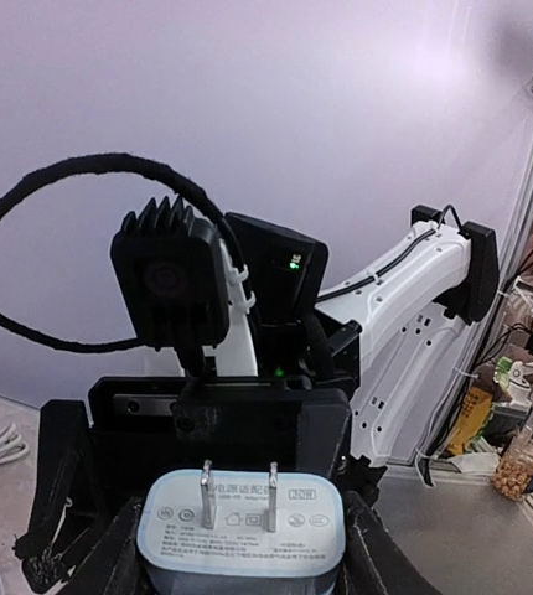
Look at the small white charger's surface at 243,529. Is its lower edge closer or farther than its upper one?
Closer.
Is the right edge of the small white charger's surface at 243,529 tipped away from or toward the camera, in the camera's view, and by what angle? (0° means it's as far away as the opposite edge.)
0°.
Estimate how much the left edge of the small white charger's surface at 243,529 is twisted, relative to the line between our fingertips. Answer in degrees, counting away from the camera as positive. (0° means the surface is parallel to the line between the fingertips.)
0
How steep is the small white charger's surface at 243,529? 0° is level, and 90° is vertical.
20°.
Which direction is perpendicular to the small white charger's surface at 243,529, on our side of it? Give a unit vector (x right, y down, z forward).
(0.02, -0.89, -0.46)
